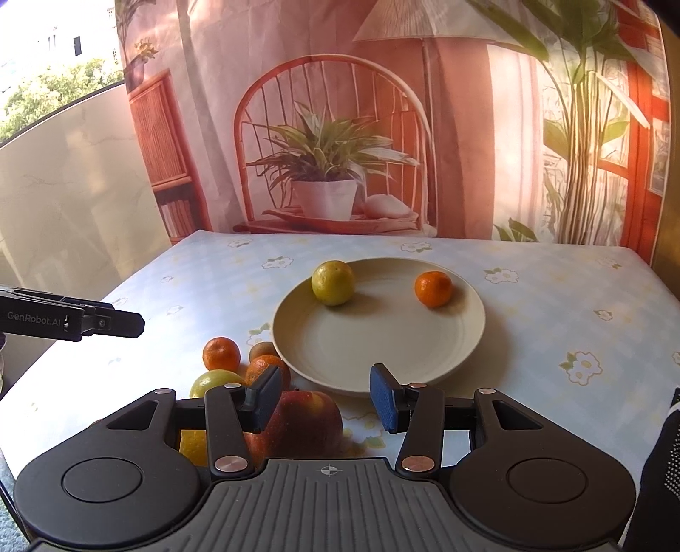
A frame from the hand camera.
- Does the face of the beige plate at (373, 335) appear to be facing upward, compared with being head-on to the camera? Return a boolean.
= true
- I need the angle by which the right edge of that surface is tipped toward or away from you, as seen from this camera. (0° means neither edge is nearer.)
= 6° toward
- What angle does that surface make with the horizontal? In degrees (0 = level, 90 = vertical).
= 1°
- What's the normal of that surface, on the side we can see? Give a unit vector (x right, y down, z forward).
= [-0.14, -0.85, -0.51]
